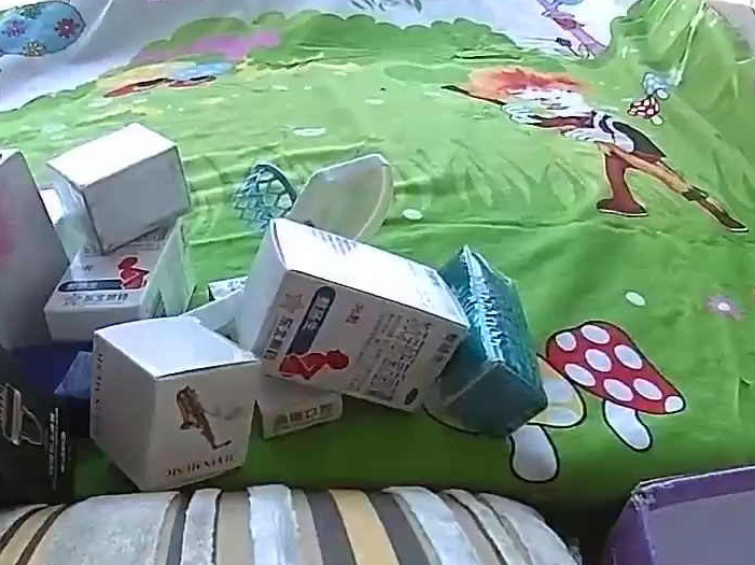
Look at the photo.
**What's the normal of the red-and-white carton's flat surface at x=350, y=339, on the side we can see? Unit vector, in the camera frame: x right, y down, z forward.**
[0.23, 0.48, -0.85]

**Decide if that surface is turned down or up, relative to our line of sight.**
Down

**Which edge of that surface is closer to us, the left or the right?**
Left

